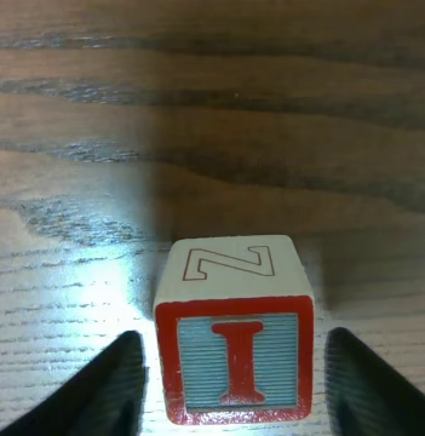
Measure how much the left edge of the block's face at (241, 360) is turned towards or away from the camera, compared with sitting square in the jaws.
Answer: Towards the camera by 1°
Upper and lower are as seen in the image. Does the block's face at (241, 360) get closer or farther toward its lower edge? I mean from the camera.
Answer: Farther
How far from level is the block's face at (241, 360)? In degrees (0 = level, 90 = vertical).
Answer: 3°
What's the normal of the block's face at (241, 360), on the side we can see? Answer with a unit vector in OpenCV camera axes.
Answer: (-0.03, 0.27, -0.96)
